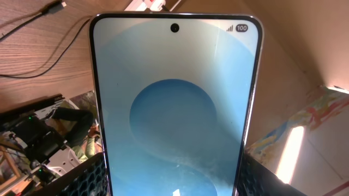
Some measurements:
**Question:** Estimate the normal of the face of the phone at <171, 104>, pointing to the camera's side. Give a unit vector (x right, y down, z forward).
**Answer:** x=-0.02, y=0.31, z=-0.95

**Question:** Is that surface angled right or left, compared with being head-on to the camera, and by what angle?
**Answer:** 2° left.

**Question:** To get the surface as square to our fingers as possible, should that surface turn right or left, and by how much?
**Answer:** Turn it 1° right.

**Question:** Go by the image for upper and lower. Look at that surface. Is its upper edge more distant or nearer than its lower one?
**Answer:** Nearer.

